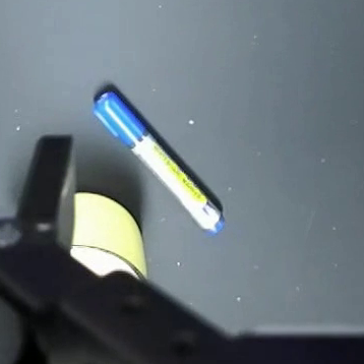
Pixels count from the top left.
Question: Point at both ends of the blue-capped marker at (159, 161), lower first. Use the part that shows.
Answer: (221, 228) and (99, 95)

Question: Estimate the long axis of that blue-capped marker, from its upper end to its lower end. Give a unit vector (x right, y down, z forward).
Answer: [0.64, 0.69, 0.33]

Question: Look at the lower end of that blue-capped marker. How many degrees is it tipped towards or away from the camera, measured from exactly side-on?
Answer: 17 deg away from the camera

